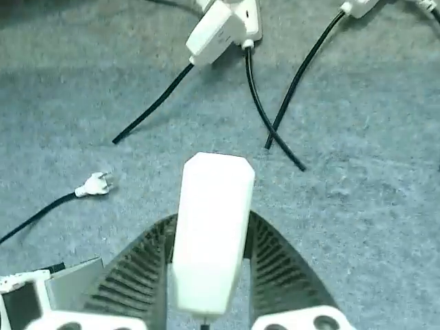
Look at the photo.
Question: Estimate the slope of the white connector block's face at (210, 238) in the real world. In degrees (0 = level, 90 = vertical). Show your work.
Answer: Normal (right, down, forward): x=-0.04, y=0.04, z=-1.00
Up: x=-0.30, y=-0.03, z=-0.95
Result: 16°.

